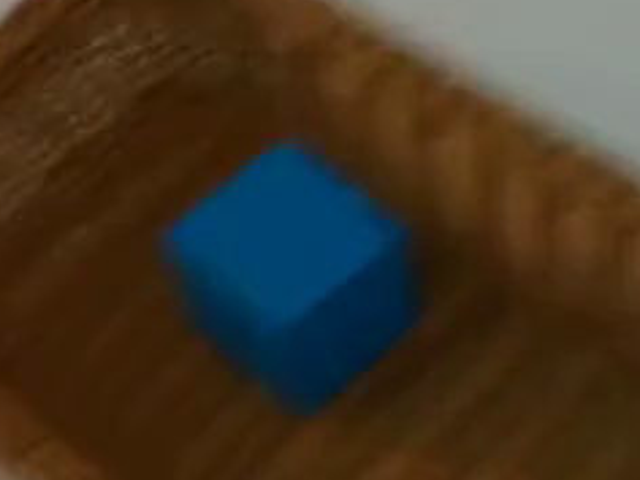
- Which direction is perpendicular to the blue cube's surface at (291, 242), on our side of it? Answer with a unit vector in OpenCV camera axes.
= x=-0.10, y=-0.60, z=-0.79
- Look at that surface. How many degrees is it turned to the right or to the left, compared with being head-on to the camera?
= To the left by 8°
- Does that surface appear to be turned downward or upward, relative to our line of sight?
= Upward
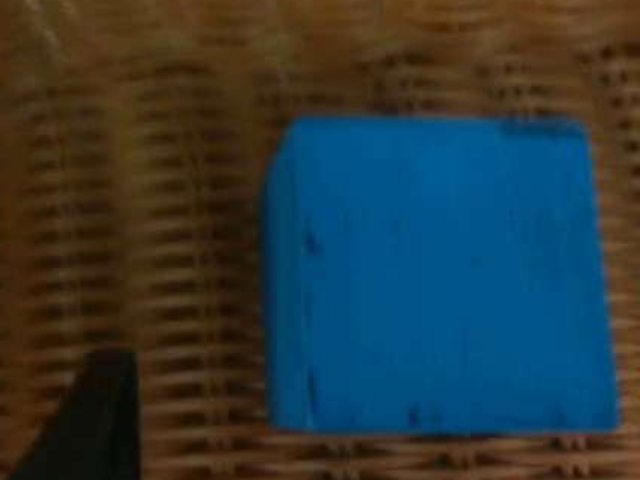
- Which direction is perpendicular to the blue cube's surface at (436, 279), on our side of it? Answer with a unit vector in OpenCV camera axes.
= x=0.16, y=-0.17, z=-0.97
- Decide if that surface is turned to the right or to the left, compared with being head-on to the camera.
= To the right
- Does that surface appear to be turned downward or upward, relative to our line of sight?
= Upward
